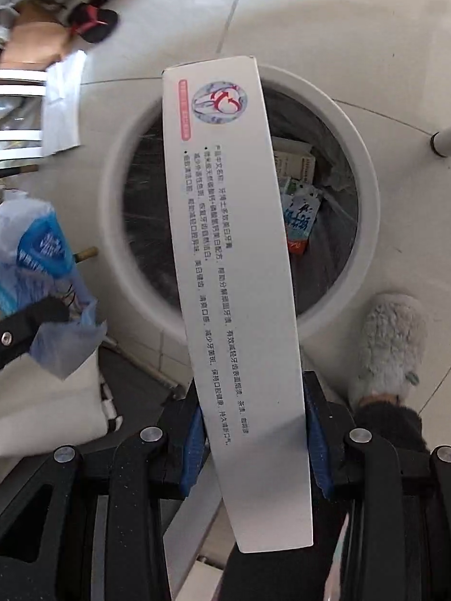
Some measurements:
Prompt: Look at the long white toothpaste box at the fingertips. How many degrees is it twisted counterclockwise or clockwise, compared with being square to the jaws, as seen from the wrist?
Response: CCW by 8°

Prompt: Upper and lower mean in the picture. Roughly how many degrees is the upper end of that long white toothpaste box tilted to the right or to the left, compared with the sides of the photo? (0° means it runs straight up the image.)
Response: left by 8°

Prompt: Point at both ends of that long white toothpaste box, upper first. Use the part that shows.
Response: 208,59 and 280,552

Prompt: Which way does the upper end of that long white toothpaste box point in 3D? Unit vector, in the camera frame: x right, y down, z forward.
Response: [-0.15, -0.99, -0.04]

